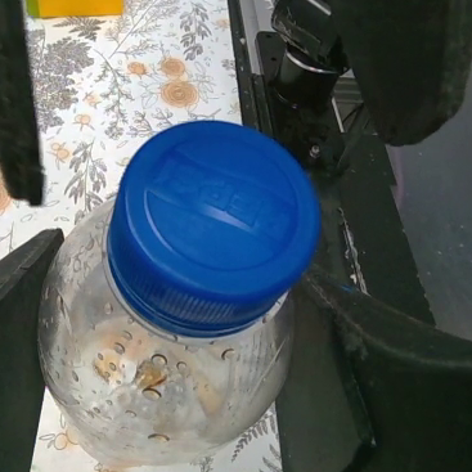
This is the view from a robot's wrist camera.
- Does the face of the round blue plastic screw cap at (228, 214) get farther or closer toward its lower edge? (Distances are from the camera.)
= Closer.
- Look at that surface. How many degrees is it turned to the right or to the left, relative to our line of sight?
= To the right by 15 deg.
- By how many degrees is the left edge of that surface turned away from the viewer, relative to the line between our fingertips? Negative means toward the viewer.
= -8
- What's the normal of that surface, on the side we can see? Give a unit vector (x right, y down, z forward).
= [0.25, -0.41, -0.88]
